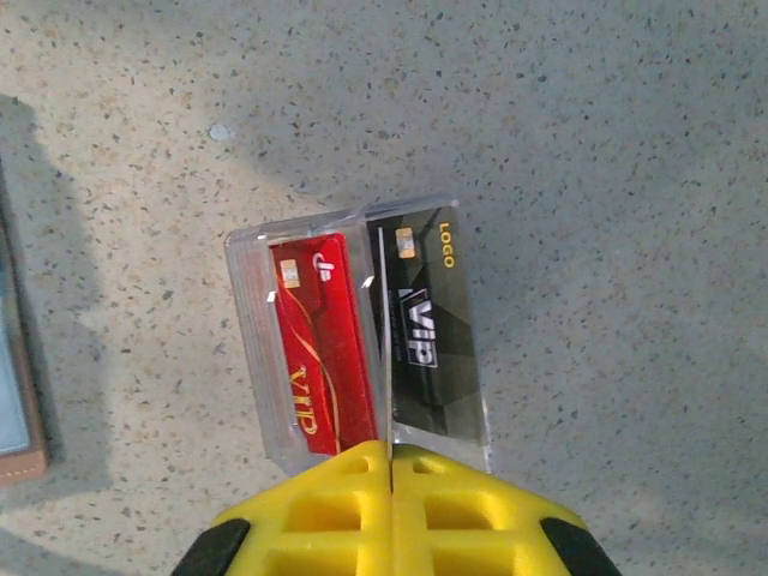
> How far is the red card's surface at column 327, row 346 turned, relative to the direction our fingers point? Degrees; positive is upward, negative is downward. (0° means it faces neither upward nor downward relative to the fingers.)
14
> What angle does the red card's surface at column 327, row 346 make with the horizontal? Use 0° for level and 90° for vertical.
48°.
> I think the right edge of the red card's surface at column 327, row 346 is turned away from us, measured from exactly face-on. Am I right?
No.
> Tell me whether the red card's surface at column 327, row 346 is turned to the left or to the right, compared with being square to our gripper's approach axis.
Left.
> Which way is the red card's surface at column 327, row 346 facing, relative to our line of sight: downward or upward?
Down.
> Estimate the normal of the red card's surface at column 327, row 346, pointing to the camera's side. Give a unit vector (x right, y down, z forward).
(-0.59, 0.18, -0.79)
